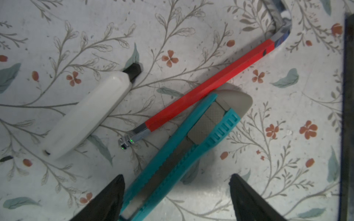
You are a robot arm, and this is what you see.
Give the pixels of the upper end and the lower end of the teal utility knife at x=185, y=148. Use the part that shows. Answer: x=241, y=88 and x=119, y=220
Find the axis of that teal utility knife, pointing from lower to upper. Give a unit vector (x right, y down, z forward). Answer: x=0.69, y=-0.72, z=-0.04
